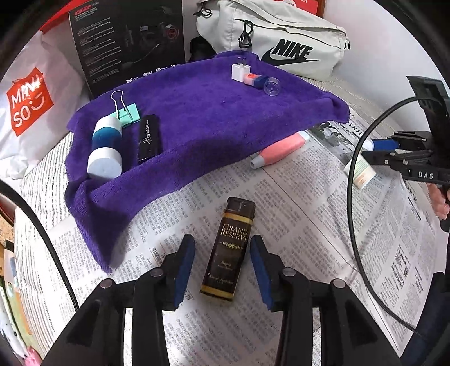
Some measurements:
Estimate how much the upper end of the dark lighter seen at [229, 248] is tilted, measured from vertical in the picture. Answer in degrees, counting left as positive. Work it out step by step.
Ends: upper [242, 198]; lower [215, 297]
Result: -15
